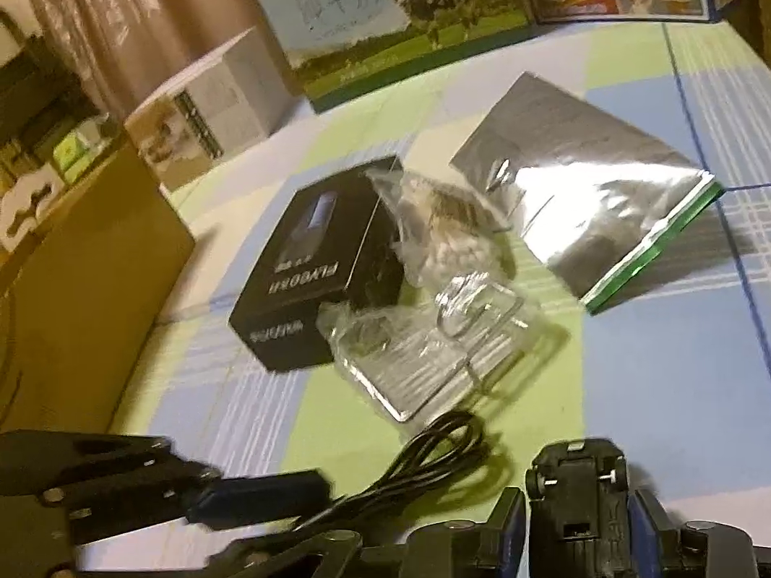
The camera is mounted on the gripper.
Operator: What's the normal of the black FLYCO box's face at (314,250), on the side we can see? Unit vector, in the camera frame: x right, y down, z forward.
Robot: (-0.46, -0.69, -0.56)
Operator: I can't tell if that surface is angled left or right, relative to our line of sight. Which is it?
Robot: Left
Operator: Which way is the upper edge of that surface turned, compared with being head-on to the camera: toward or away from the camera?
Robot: Away
